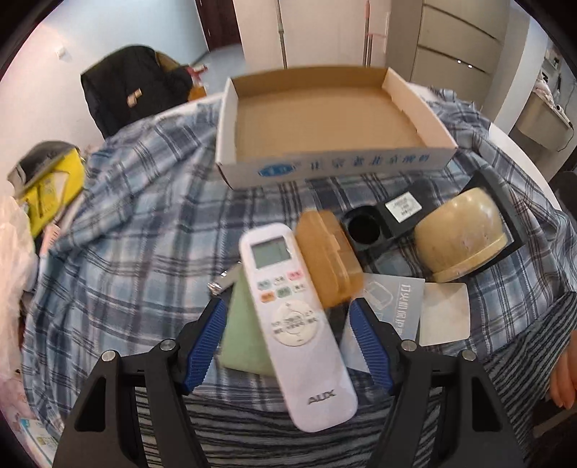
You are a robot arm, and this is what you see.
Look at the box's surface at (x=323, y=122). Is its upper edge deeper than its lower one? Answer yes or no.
Yes
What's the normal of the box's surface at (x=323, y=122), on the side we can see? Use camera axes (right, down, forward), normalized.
[-0.07, -0.40, -0.91]
